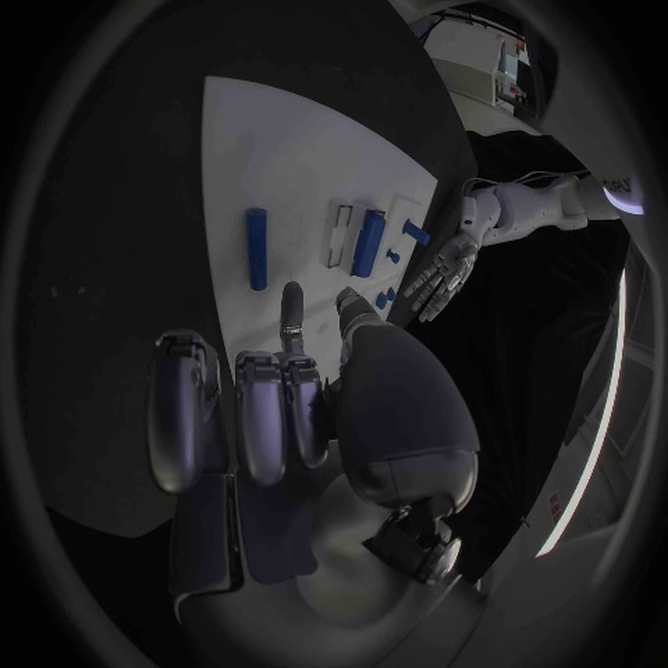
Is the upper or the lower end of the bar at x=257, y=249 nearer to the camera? The upper end
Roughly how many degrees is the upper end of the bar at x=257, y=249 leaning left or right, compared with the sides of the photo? 2 degrees left
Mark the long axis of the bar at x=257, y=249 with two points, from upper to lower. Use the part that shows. x=256, y=207 and x=258, y=290
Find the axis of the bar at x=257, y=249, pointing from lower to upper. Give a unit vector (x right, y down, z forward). x=0.19, y=-0.71, z=-0.68
